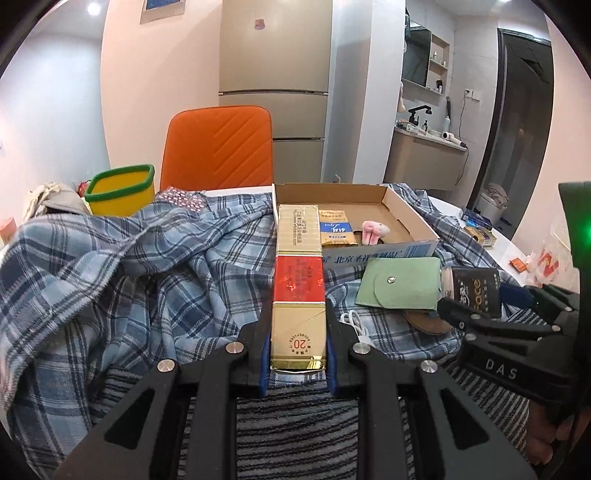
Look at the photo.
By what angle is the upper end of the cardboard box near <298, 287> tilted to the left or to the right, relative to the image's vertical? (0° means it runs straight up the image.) 1 degree left
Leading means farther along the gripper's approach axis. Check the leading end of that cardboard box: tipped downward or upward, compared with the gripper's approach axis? up
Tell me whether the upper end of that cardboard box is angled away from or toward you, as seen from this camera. away
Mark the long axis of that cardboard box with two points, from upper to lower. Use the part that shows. <297, 204> and <299, 370>
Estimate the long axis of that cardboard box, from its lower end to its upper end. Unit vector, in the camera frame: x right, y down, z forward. x=0.00, y=-0.82, z=0.57
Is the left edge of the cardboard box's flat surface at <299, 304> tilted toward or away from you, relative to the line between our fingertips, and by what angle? 0 degrees
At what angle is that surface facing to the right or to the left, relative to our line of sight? 2 degrees right
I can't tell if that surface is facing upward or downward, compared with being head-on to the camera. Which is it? up
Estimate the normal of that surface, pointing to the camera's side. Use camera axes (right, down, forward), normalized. x=0.01, y=-0.56, z=-0.83
